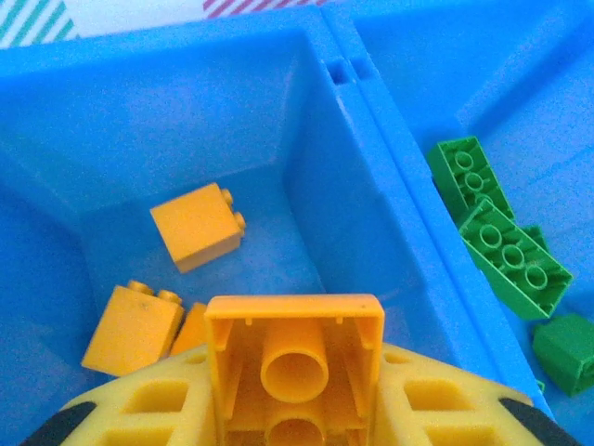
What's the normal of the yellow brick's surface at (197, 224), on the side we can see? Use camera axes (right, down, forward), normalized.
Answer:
[0.15, -0.30, -0.94]
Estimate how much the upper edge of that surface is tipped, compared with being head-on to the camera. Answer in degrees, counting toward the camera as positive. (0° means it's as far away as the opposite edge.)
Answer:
-17
